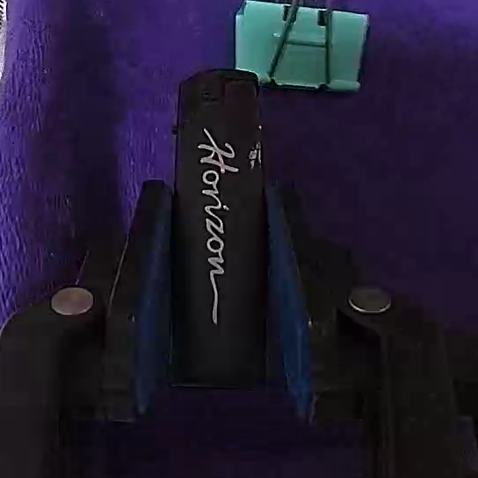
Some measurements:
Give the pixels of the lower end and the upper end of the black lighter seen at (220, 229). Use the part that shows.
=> (213, 387) and (226, 70)
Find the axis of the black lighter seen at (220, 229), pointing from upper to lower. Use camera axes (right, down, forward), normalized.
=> [-0.03, 0.98, -0.21]
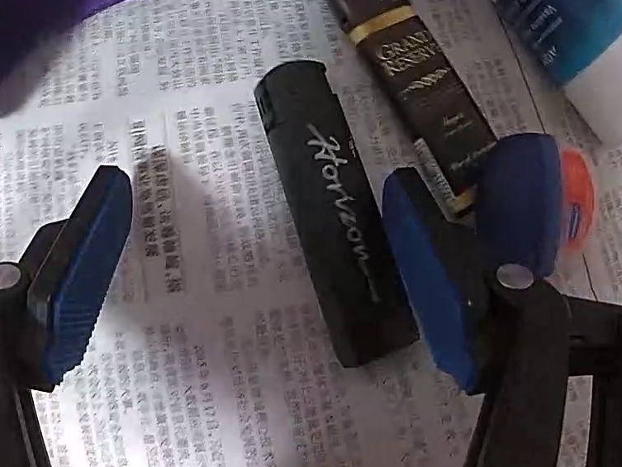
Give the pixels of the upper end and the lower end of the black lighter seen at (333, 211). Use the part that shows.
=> (284, 62) and (379, 360)
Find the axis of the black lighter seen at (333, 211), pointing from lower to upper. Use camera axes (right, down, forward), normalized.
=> [-0.29, -0.94, 0.18]
